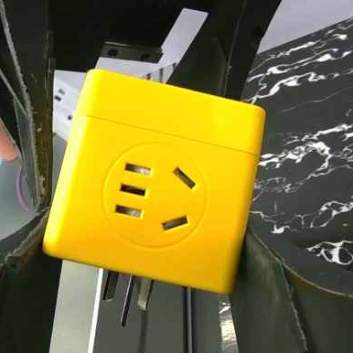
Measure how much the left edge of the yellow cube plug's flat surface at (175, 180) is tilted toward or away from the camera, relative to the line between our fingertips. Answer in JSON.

{"direction": "toward", "degrees": 3}

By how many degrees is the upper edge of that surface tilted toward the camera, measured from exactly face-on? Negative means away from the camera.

-4

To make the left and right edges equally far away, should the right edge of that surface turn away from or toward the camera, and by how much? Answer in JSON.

{"turn": "toward", "degrees": 7}

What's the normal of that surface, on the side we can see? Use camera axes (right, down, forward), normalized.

[0.13, -0.07, -0.99]

